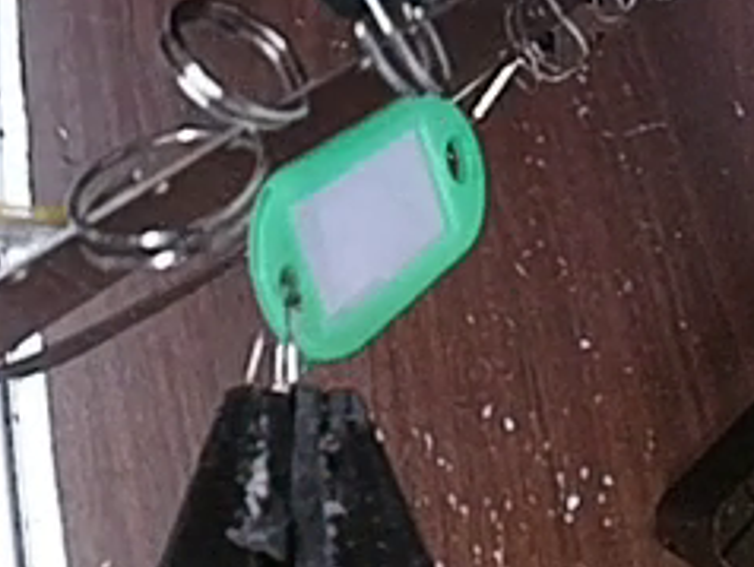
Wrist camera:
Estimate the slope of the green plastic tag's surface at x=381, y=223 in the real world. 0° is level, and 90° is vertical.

31 deg.

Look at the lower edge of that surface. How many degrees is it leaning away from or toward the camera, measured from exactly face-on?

Away from the camera by 7 deg.

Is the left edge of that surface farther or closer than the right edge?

Closer.

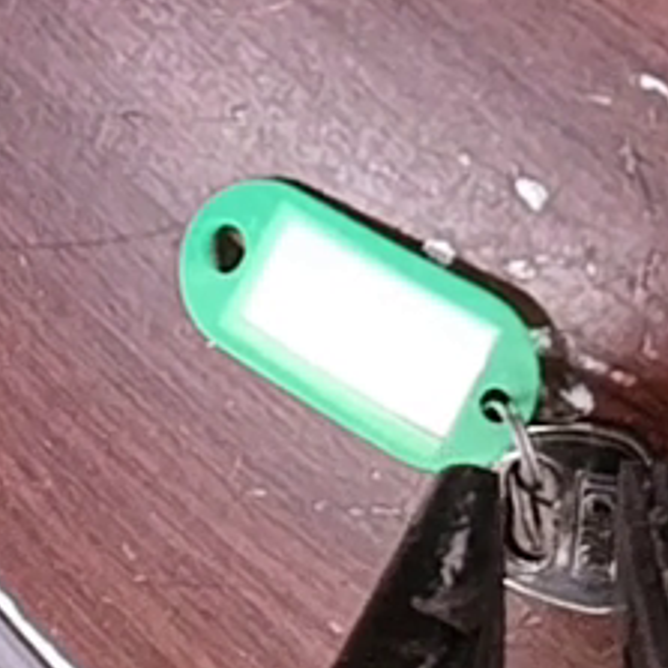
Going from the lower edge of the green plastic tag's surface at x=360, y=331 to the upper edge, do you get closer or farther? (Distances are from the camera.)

Closer.

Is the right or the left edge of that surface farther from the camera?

The left edge.

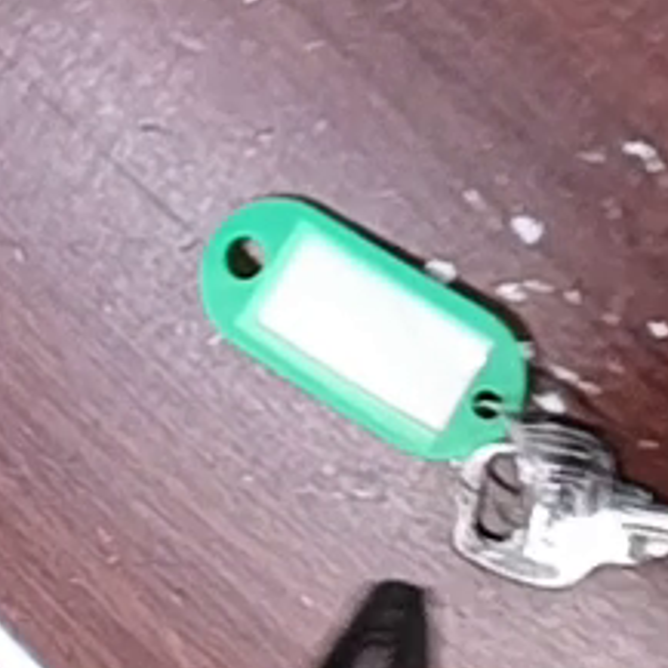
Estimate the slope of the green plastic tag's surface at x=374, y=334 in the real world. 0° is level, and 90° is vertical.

8 deg.

